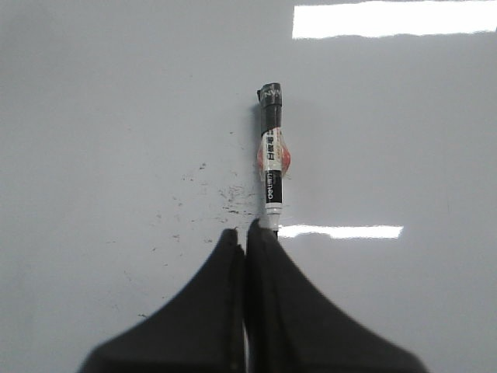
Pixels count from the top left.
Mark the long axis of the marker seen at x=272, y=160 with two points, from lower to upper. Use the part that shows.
x=274, y=235 and x=271, y=83
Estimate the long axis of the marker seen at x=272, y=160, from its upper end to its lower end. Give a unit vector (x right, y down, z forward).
[0.01, 0.99, -0.14]
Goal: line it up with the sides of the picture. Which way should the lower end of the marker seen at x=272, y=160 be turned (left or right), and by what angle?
Turn it left by 1 deg.
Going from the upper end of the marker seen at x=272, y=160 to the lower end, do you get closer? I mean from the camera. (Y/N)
Y
